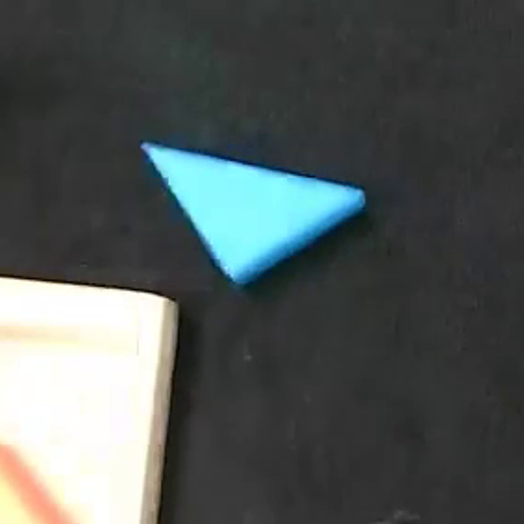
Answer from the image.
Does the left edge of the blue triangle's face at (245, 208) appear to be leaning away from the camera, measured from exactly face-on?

yep

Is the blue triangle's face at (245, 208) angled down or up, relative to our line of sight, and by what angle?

up by 18 degrees

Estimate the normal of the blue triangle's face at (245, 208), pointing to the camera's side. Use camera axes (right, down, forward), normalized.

(-0.20, -0.24, -0.95)

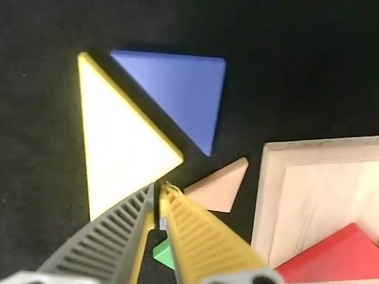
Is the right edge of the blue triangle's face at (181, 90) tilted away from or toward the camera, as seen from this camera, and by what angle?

away from the camera by 2 degrees

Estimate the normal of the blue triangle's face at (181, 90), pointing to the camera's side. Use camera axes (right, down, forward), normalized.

(0.05, 0.50, -0.86)

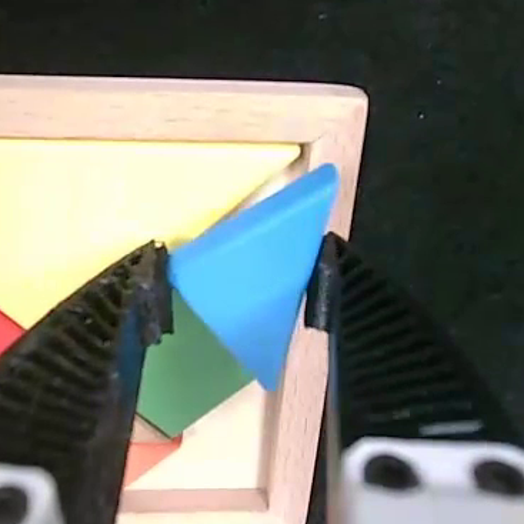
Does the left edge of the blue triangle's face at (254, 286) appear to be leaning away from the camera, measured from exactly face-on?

nope

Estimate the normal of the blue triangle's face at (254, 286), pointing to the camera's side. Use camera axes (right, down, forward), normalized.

(0.19, 0.44, -0.88)

